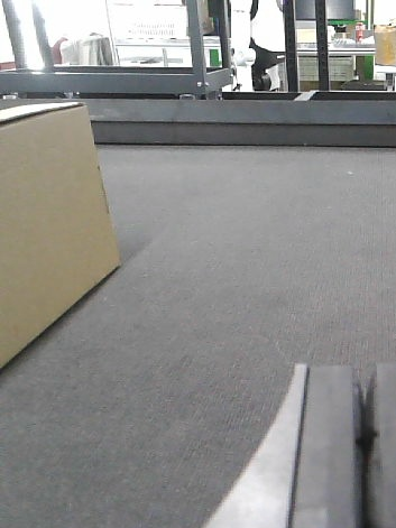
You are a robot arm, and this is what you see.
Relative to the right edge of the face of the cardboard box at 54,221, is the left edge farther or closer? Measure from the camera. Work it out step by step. Normal (right, down, forward): x=0.94, y=-0.02, z=-0.35
Result: closer
